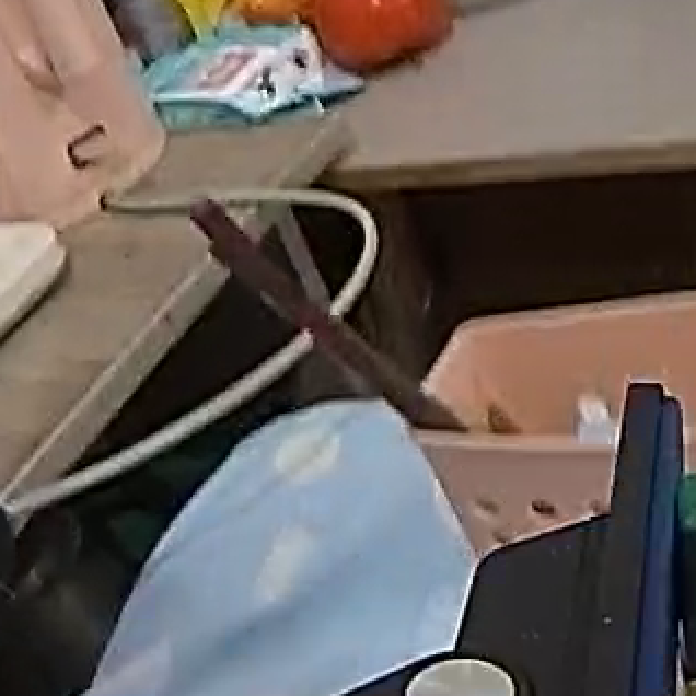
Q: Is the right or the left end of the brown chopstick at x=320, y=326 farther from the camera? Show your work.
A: Ends: left x=188, y=211; right x=456, y=438
Axis, right to left (right, down, forward): [-0.63, -0.53, -0.57]
Result: the right end
